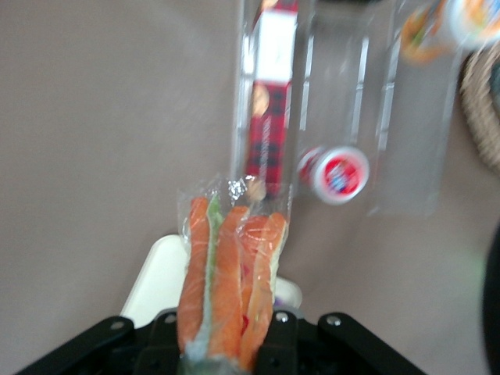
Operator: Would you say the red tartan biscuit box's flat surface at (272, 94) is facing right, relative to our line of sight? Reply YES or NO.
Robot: YES
